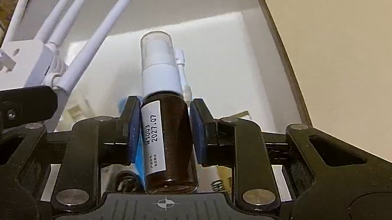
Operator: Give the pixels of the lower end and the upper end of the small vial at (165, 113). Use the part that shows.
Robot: (174, 194) and (156, 31)
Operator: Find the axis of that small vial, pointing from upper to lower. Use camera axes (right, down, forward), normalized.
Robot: x=0.16, y=0.76, z=-0.64
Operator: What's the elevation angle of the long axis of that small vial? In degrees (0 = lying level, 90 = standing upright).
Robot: 8°
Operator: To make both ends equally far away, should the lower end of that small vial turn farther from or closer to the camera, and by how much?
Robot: turn it farther from the camera by 43°
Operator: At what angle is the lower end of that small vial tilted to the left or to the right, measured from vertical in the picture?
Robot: to the right by 6°
